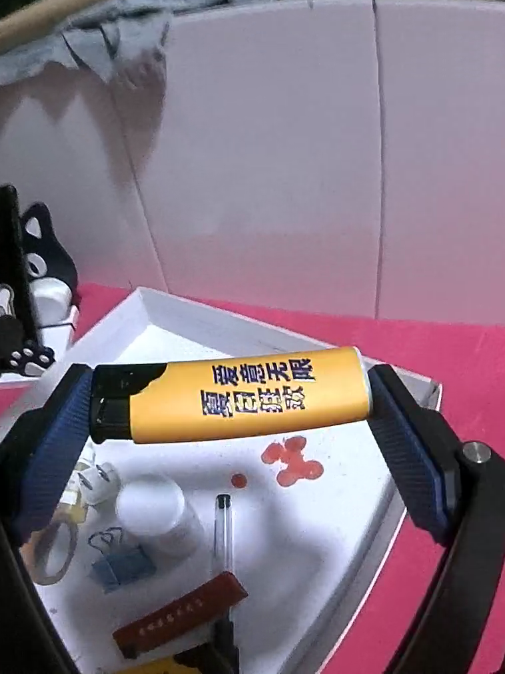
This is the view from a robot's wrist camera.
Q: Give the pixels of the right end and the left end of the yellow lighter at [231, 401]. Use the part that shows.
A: [368, 378] and [93, 413]
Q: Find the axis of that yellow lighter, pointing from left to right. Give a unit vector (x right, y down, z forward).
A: x=0.99, y=-0.13, z=0.10
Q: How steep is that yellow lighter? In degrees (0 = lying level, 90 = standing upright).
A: 6°
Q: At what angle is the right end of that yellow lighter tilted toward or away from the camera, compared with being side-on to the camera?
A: 2° away
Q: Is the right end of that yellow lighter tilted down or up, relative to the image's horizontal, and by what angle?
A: 7° up
